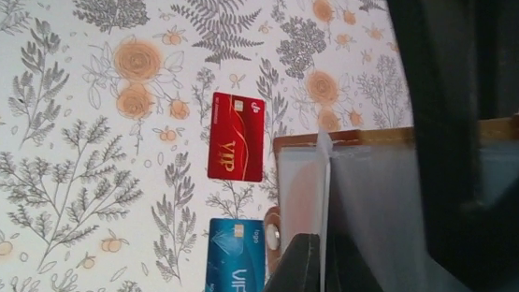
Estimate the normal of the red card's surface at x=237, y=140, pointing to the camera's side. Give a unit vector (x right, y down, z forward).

x=0.36, y=-0.24, z=-0.90

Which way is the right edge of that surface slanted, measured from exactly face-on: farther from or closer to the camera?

farther

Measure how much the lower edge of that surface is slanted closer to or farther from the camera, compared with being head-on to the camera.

16 degrees closer

